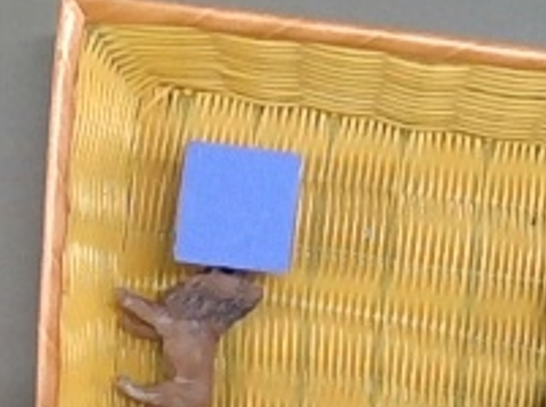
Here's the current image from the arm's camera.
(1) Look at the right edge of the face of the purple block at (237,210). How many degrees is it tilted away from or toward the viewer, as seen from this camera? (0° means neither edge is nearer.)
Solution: 2° toward the viewer
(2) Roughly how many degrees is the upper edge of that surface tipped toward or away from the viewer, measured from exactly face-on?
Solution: 1° away from the viewer
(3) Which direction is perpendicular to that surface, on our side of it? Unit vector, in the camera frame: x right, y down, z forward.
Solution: [-0.01, -0.02, -1.00]
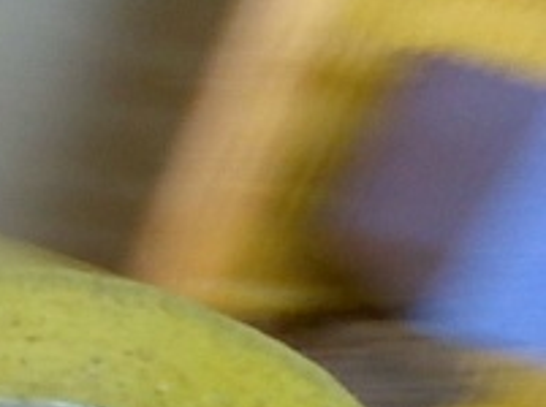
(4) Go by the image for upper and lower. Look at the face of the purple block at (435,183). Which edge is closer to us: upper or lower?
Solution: The lower edge
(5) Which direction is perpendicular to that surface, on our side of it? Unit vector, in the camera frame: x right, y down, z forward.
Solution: [-0.77, -0.31, -0.56]
